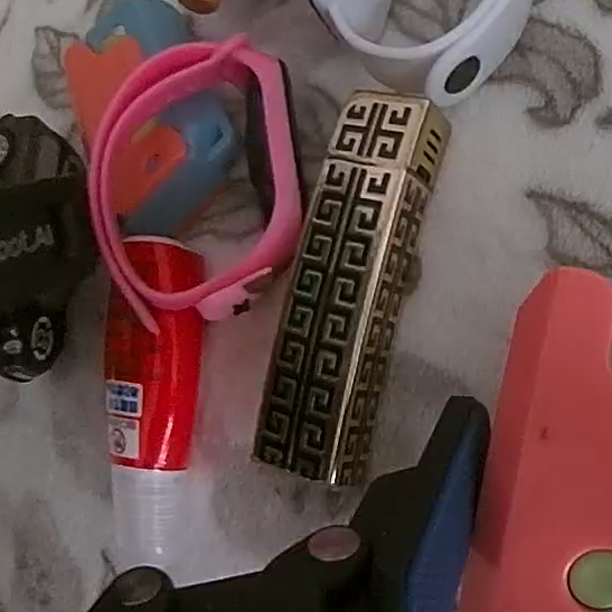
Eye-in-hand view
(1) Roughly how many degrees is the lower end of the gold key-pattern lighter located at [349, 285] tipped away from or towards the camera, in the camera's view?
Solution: 4 degrees towards the camera
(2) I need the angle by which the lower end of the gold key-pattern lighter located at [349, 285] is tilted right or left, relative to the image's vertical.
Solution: 12 degrees left
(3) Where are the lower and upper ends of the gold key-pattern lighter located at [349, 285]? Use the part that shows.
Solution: [314, 481] and [398, 91]
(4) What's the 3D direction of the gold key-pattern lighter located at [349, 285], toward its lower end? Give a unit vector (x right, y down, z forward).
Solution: x=-0.22, y=0.97, z=-0.03
